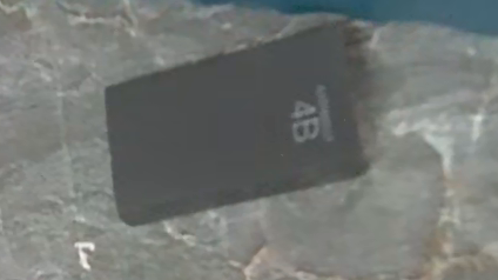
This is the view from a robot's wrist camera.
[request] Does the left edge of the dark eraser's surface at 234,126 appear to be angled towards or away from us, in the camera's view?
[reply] Away.
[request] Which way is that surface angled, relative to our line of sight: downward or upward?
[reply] Up.
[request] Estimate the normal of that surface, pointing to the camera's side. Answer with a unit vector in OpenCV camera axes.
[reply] x=-0.15, y=-0.36, z=-0.92
